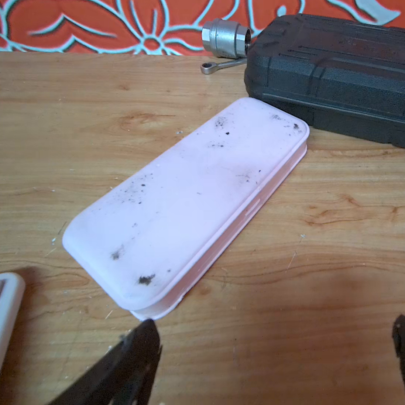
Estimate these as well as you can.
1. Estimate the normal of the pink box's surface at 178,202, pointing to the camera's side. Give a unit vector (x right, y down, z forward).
x=-0.18, y=-0.58, z=-0.79
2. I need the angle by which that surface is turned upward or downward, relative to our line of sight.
Up by 37°
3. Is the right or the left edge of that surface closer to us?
Right
